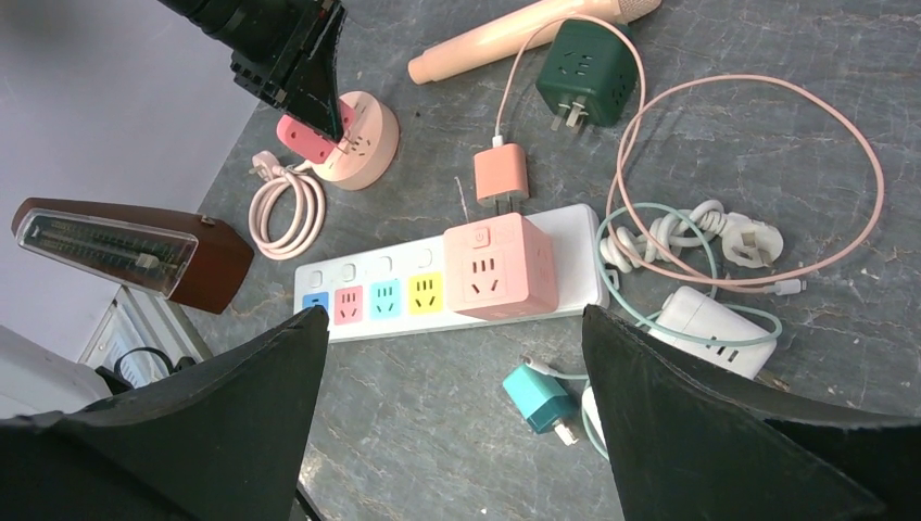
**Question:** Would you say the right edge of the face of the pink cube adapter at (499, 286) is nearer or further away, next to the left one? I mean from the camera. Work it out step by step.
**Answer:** Normal (right, down, forward): x=-0.48, y=-0.19, z=-0.85
Result: Nearer

